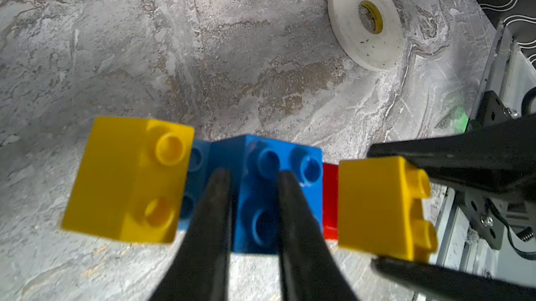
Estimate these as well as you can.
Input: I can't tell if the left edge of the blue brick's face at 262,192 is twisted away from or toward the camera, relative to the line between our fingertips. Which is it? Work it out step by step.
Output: Normal (right, down, forward): [0.42, -0.12, -0.90]
Line between the fingertips: [1.00, -0.01, 0.03]
Result: toward
